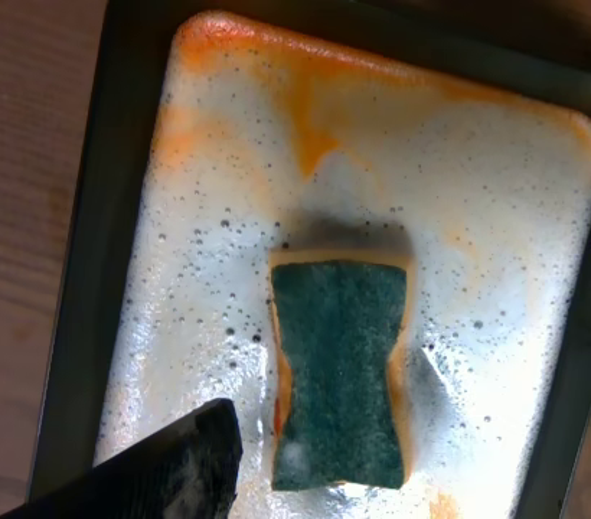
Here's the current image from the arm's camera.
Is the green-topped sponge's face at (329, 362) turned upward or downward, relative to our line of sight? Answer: down
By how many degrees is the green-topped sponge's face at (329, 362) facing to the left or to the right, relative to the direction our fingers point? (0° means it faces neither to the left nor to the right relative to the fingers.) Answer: right by 7°
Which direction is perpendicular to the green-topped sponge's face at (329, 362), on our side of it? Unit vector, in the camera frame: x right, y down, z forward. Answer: x=-0.18, y=0.10, z=-0.98
